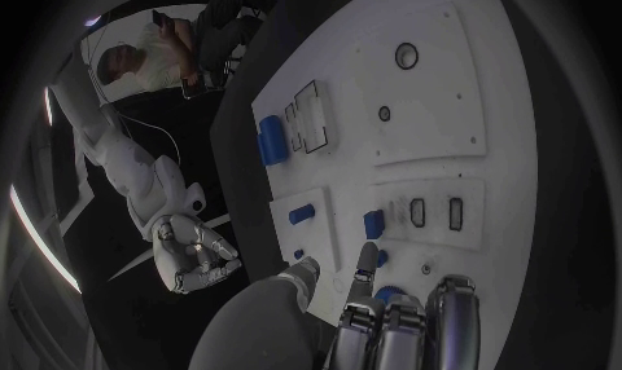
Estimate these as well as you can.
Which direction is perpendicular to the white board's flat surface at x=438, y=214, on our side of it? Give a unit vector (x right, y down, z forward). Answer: x=-0.73, y=0.20, z=-0.65
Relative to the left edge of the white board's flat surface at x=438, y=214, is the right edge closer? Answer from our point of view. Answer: Yep
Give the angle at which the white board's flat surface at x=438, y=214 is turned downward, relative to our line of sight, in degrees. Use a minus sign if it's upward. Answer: 14
